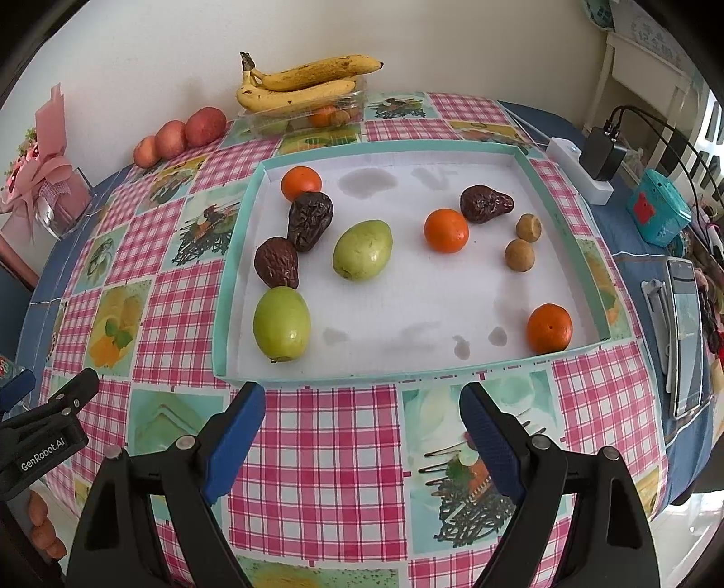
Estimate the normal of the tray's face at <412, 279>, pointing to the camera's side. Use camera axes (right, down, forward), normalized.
(-0.08, -0.46, -0.88)
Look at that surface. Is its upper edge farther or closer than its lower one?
farther
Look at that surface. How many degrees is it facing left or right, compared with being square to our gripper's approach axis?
left by 7 deg
